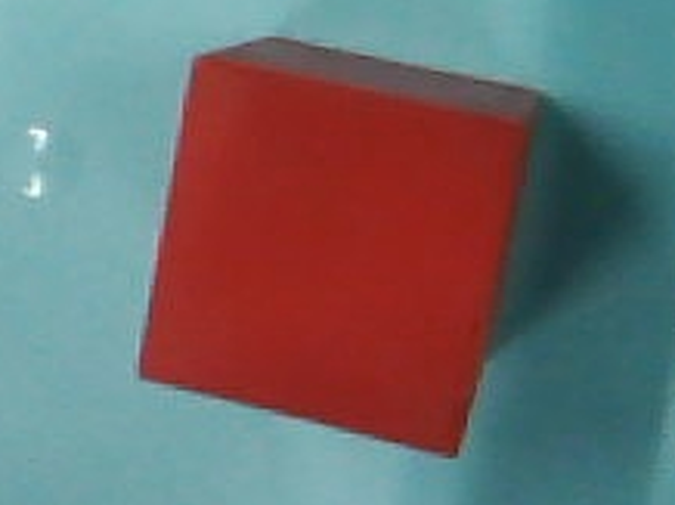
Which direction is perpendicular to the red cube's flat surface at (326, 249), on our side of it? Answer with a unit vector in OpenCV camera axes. (-0.16, 0.16, -0.97)
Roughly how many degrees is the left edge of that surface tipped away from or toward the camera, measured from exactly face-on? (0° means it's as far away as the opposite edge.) Away by 10°
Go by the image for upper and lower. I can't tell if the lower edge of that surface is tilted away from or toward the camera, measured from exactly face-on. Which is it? Away
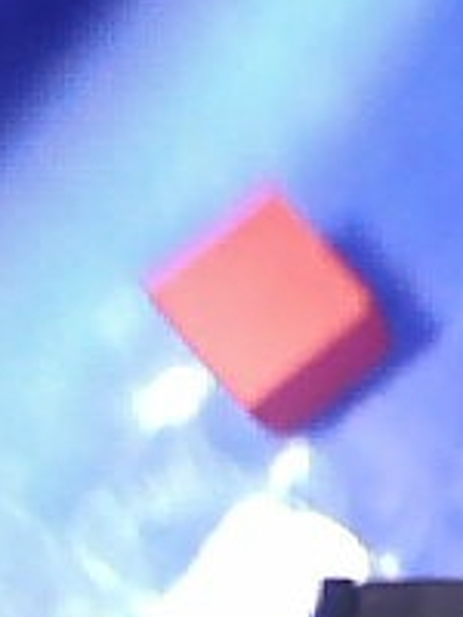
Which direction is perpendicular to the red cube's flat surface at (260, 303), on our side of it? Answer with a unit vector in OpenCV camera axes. (-0.19, -0.31, -0.93)
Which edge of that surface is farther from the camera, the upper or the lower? Upper
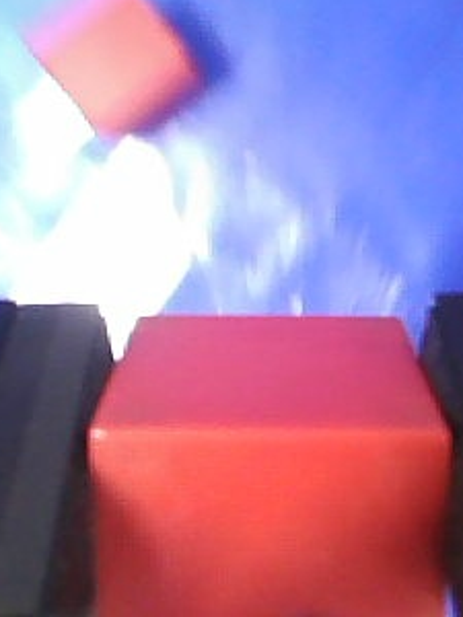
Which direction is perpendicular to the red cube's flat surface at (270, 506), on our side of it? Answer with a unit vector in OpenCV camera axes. (0.02, 0.41, -0.91)
